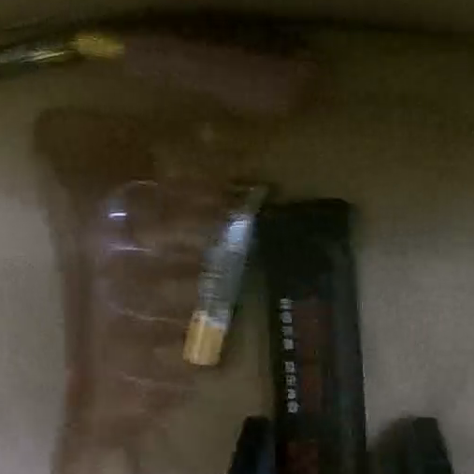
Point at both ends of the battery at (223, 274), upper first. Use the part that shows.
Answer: (252, 183) and (197, 366)
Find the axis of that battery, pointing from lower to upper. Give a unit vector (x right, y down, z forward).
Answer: [0.29, -0.96, 0.01]
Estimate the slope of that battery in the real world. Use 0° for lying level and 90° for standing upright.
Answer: 1 deg
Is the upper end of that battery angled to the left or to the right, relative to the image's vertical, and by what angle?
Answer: to the right by 17 deg
